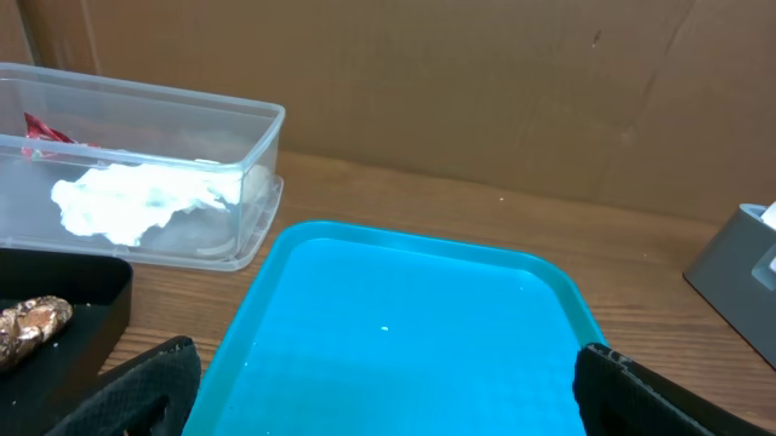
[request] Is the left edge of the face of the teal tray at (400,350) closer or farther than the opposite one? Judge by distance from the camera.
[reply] Closer
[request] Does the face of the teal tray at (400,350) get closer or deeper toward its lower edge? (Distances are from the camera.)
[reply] Closer
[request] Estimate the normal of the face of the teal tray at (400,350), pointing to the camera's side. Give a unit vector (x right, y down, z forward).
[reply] x=0.16, y=-0.85, z=-0.51
